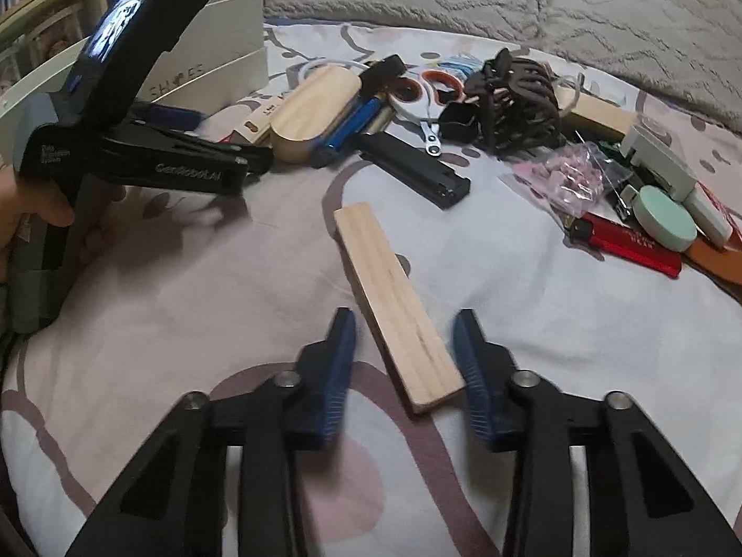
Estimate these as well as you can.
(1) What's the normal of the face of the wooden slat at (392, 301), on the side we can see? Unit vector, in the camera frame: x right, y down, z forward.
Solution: (-0.06, -0.57, -0.82)
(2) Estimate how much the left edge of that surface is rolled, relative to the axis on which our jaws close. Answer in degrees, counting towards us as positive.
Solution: 1
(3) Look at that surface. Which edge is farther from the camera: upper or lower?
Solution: upper
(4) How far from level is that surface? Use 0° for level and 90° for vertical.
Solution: 3 degrees
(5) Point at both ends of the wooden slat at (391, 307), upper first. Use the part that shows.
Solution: (344, 206) and (442, 405)
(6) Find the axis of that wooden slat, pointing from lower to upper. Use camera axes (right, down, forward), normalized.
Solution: (-0.35, -0.76, 0.54)
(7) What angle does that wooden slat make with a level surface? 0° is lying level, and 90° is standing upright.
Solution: 3 degrees
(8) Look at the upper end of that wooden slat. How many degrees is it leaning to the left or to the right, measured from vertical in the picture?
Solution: 26 degrees left
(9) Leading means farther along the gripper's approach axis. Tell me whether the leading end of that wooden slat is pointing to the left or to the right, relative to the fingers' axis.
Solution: left
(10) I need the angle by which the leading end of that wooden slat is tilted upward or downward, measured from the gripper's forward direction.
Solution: 34 degrees up
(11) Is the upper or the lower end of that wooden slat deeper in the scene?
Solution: upper
